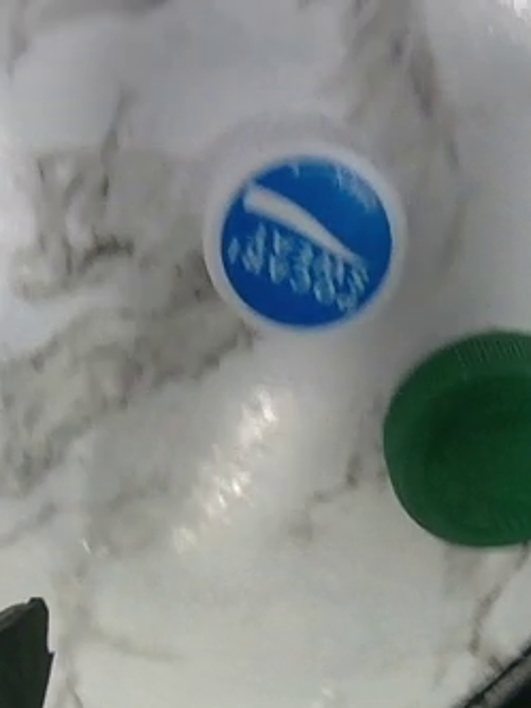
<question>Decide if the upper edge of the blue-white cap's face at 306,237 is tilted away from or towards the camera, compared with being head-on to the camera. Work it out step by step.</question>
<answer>Normal (right, down, forward): x=-0.02, y=0.41, z=-0.91
Result: Towards.</answer>
